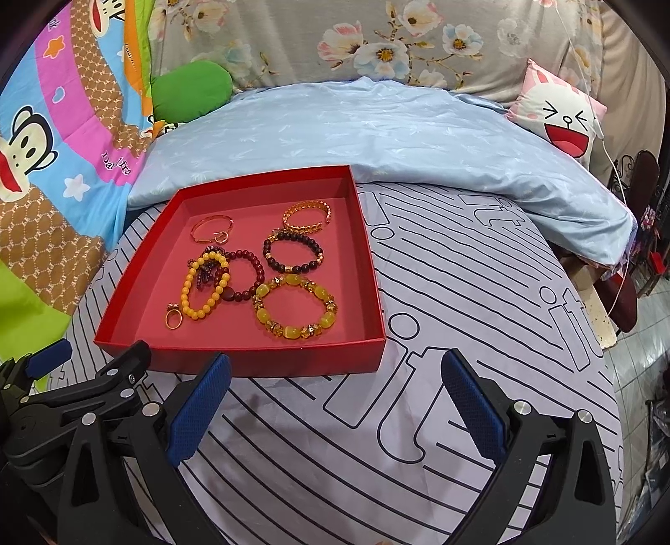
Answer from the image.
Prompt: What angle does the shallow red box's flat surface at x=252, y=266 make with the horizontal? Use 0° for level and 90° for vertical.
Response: 0°

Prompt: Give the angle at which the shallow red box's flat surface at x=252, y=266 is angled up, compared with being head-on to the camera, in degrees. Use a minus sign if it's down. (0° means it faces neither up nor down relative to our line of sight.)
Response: 45

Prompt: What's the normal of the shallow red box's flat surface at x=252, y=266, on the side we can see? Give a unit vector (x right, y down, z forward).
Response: [-0.05, -0.67, -0.74]

